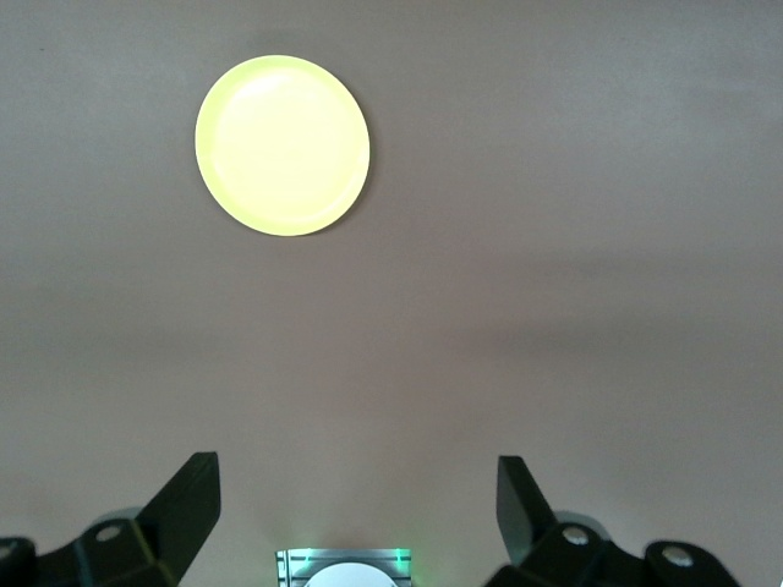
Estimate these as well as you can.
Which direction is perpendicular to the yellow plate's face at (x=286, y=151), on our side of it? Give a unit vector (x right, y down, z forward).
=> (0.01, 0.29, -0.96)
